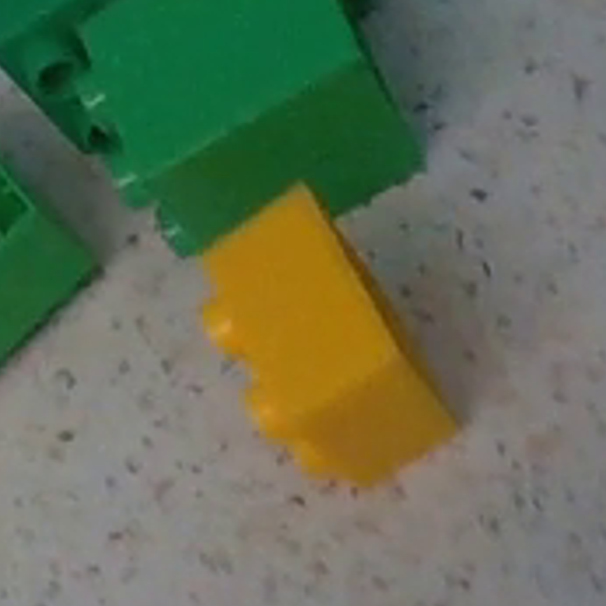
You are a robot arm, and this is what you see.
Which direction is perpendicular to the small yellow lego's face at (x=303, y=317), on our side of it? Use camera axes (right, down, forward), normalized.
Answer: [-0.36, -0.39, -0.85]
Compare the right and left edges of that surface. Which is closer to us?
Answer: Right.
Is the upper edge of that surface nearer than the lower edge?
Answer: No.
